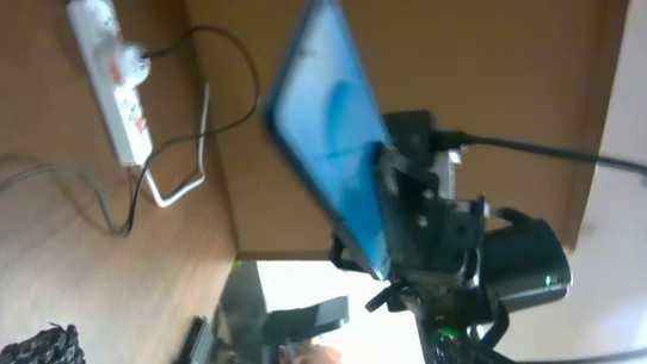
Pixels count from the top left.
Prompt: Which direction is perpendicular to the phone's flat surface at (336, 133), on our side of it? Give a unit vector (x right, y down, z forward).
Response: x=0.89, y=0.02, z=-0.45

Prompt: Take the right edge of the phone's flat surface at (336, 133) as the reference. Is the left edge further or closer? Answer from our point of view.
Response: Closer.

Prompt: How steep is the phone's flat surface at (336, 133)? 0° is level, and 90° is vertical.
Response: 23°.

